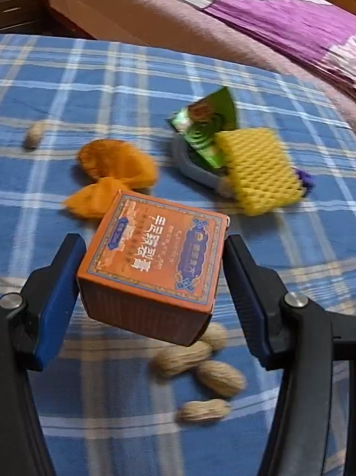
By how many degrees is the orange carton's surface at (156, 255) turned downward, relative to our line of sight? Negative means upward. -31
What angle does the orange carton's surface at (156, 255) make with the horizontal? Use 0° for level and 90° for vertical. 9 deg
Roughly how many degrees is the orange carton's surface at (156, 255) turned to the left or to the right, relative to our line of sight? right by 3 deg
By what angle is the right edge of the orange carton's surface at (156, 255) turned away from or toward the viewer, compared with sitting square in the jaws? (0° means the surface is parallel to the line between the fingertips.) away by 2 deg
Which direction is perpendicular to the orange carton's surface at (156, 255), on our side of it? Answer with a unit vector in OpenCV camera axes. [0.11, -0.56, -0.82]
